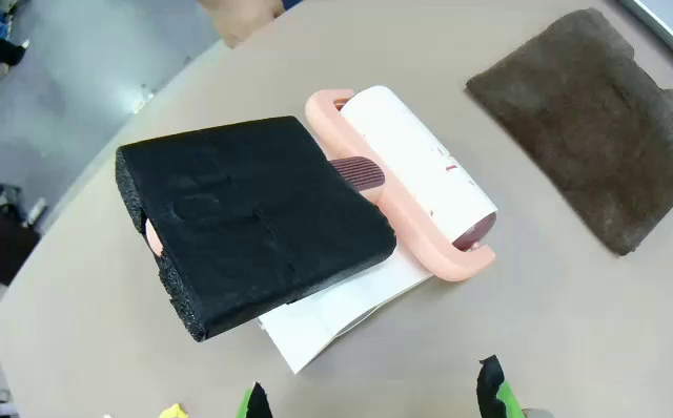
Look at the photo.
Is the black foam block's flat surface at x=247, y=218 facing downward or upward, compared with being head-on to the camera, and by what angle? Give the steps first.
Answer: Normal (right, down, forward): x=0.37, y=-0.60, z=-0.70
Result: 37 degrees upward.
